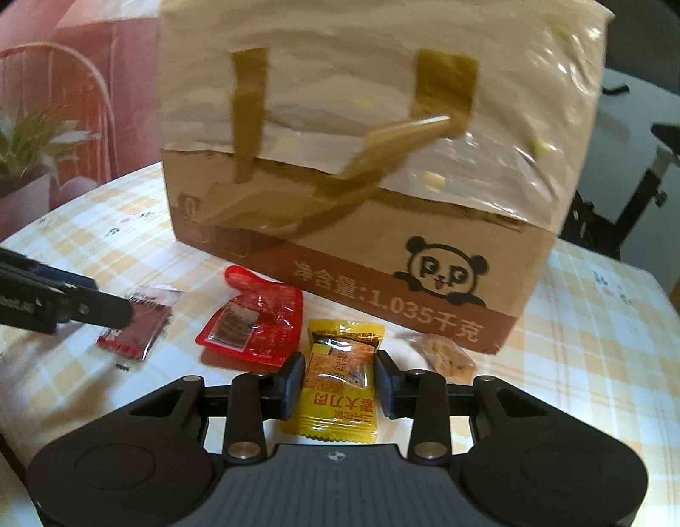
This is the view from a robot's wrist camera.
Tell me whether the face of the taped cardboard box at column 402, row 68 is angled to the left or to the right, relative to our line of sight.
left
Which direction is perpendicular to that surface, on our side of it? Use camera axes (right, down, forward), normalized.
(-0.43, 0.48, -0.76)
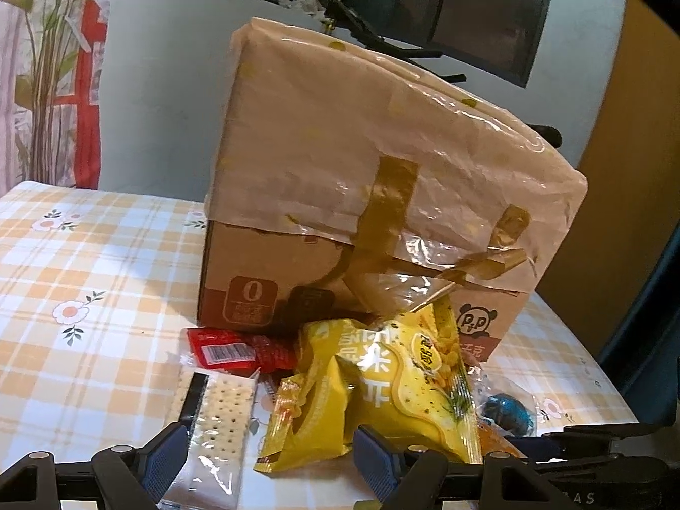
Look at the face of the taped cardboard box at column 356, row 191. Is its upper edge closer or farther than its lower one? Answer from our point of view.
closer
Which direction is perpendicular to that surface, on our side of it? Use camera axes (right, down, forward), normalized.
(0.20, 0.49, -0.85)
